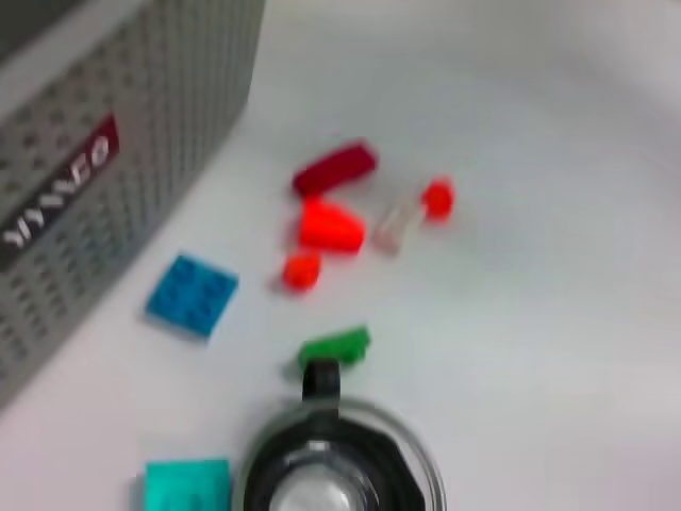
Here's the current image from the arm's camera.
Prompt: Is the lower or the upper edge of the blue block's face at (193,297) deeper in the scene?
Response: Upper

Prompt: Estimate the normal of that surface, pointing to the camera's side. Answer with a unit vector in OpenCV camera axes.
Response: x=0.18, y=-0.46, z=-0.87

